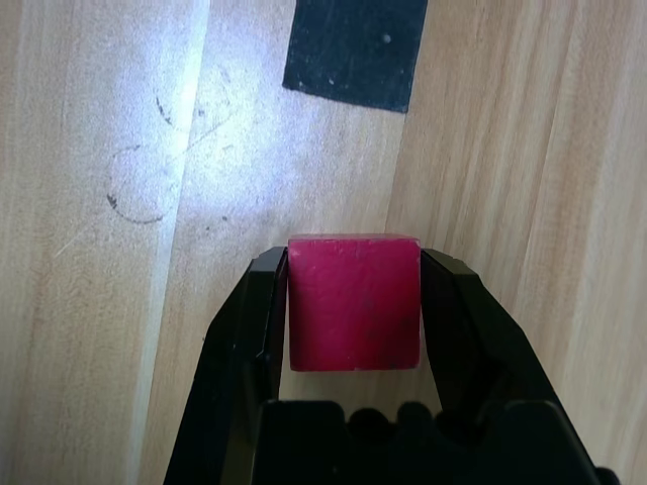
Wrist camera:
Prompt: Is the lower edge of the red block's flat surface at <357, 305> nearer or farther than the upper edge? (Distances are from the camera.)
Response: farther

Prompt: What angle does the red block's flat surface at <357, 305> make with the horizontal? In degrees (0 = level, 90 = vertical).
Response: 6°

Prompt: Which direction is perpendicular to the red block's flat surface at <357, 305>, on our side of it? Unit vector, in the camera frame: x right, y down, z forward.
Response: [0.03, 0.09, -0.99]

